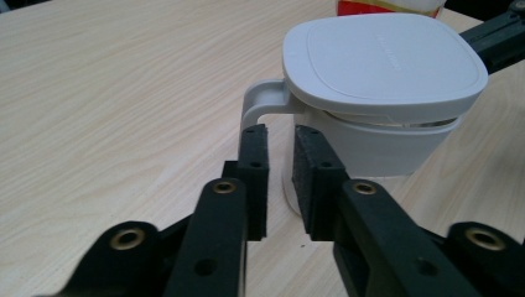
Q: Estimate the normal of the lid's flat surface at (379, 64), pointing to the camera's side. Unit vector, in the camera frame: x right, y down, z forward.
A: (-0.05, -0.60, -0.80)
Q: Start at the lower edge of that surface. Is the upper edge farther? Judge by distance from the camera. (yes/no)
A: yes
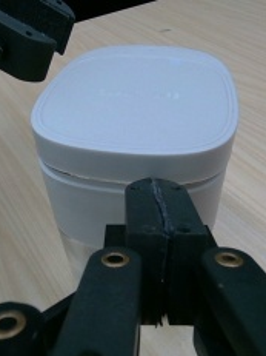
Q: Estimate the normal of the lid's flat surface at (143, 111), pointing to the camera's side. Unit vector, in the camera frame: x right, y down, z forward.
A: (-0.04, -0.75, -0.66)
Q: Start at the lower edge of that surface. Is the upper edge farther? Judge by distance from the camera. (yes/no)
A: yes
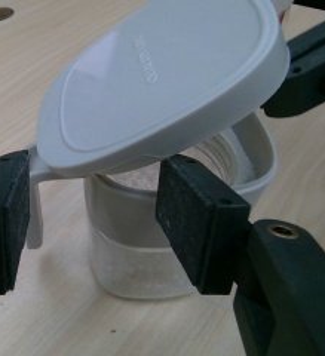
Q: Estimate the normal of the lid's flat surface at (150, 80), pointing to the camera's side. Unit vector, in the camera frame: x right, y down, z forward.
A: (-0.34, -0.56, -0.75)
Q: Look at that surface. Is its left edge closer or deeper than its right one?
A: deeper
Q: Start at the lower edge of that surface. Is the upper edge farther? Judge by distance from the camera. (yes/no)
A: yes
